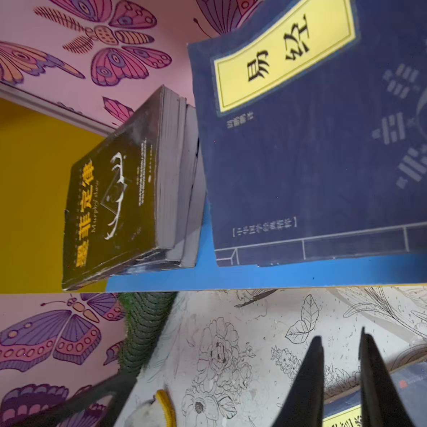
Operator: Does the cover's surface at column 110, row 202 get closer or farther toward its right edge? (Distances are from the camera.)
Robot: closer
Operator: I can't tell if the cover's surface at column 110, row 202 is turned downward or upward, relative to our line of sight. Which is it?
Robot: up
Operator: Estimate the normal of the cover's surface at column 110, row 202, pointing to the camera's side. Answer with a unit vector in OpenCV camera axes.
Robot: (-0.83, -0.14, -0.55)
